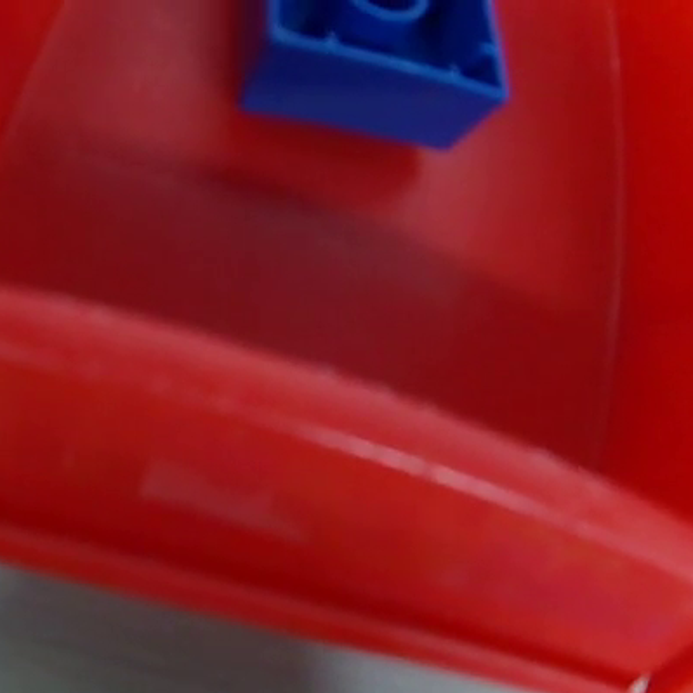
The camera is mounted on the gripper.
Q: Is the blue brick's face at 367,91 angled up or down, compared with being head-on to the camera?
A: down
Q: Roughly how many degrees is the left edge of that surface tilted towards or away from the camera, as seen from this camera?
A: 1° away
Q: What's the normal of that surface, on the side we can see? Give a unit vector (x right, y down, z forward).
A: (-0.07, 0.97, -0.21)
